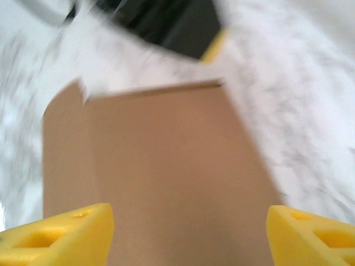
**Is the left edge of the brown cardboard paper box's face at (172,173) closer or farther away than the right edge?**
closer

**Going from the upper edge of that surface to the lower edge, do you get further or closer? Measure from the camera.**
closer

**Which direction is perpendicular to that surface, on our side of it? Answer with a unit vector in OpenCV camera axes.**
[0.19, -0.47, -0.86]

